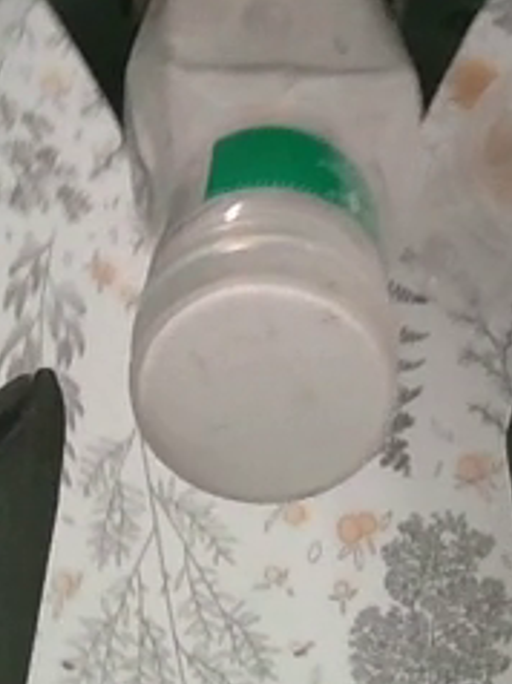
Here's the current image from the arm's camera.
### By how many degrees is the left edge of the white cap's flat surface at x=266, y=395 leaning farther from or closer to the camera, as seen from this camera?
1° farther

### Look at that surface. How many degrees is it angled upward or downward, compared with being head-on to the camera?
32° down

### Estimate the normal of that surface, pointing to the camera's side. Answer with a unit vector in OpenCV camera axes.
(-0.02, 0.49, -0.87)

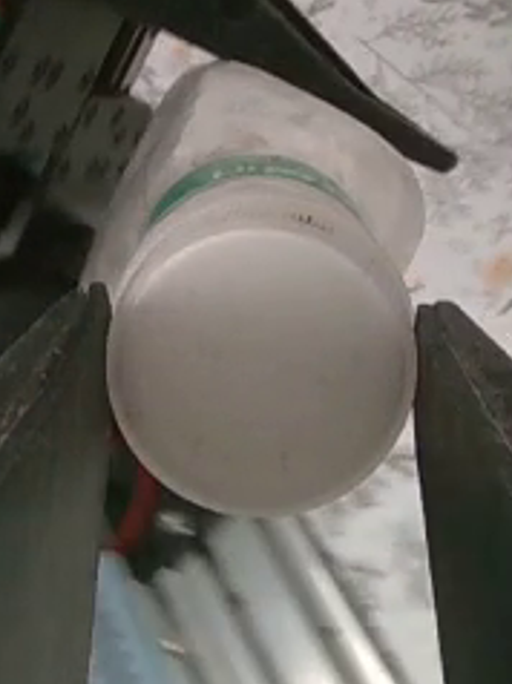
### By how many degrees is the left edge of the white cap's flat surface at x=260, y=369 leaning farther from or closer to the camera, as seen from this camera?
3° farther

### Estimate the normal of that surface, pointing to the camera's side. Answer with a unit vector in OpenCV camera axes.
(-0.05, 0.28, -0.96)

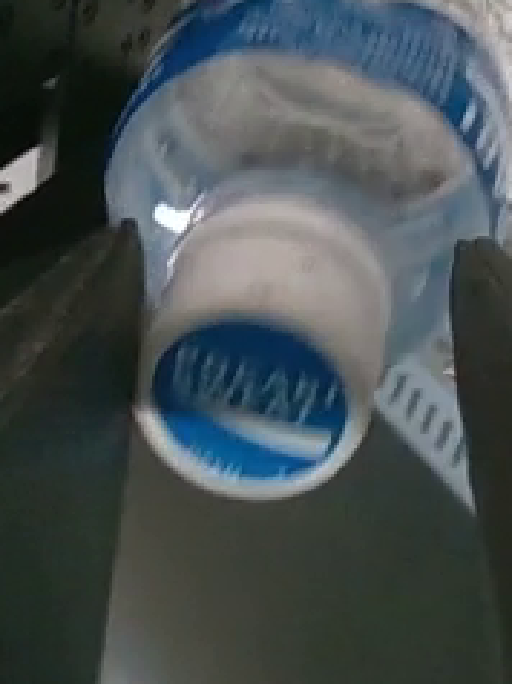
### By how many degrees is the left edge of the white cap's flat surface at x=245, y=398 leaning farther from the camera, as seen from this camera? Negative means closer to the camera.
13

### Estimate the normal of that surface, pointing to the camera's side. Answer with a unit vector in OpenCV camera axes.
(-0.19, 0.44, -0.88)

